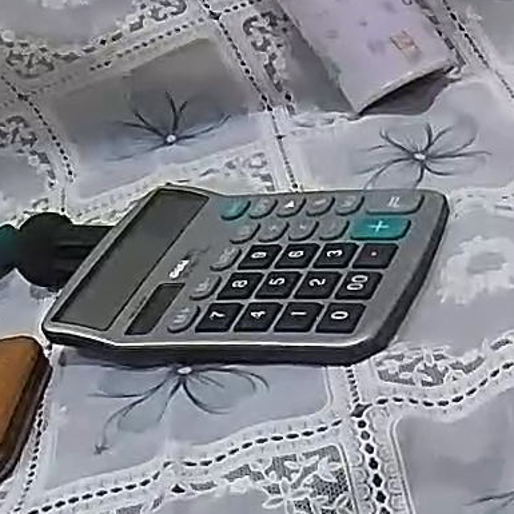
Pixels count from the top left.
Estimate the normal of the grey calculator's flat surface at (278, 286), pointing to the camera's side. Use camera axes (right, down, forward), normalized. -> (-0.28, -0.82, -0.50)
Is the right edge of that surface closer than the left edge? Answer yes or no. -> Yes.
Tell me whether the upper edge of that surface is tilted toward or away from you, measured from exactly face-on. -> Away.
